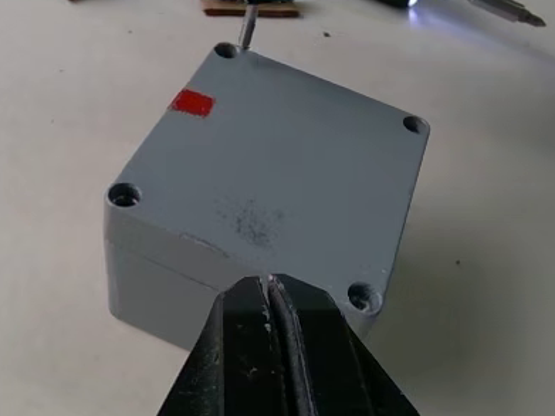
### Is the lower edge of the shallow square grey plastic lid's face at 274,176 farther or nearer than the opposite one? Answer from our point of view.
nearer

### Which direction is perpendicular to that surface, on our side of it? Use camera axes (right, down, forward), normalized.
[0.23, -0.61, -0.75]

